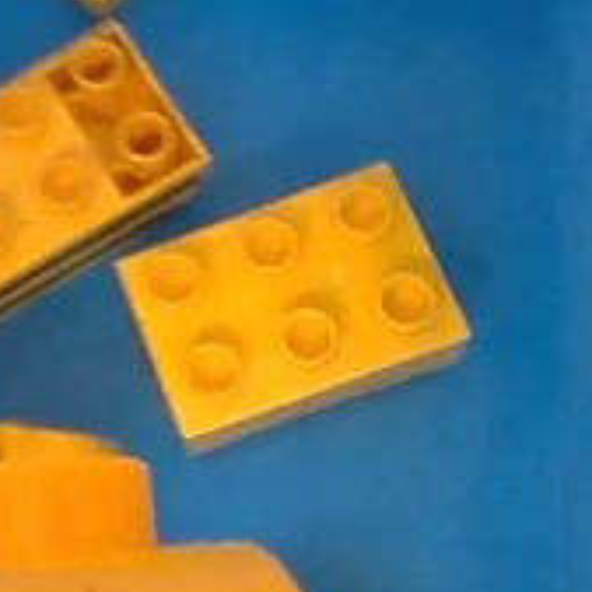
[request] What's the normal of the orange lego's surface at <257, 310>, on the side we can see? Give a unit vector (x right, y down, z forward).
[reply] x=0.01, y=-0.23, z=-0.97
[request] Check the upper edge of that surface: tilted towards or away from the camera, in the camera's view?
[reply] away from the camera
